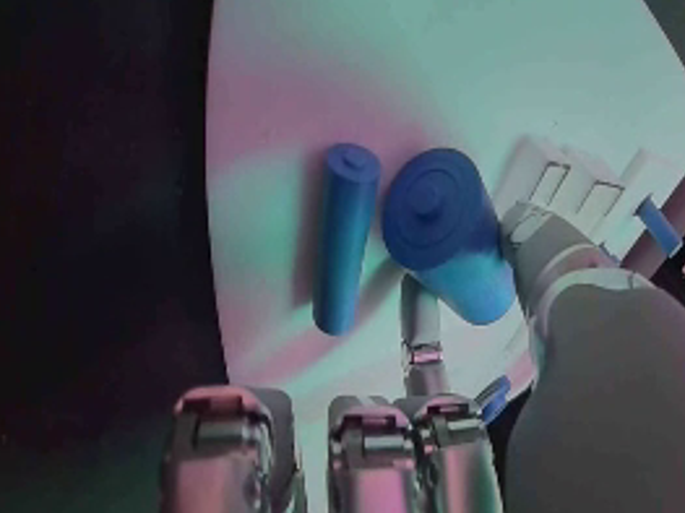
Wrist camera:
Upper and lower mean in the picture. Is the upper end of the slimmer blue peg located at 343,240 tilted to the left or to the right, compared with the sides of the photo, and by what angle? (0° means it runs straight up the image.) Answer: 8 degrees to the right
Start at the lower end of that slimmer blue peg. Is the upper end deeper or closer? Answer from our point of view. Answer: closer
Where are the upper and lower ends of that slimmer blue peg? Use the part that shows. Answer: 358,145 and 331,335
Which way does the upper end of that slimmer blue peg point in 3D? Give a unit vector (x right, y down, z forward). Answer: (0.12, -0.74, -0.66)
